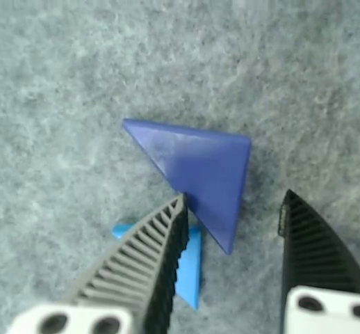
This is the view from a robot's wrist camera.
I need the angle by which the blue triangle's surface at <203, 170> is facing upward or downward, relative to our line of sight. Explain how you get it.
Normal (right, down, forward): (-0.18, 0.21, -0.96)
Result: Downward by 13°

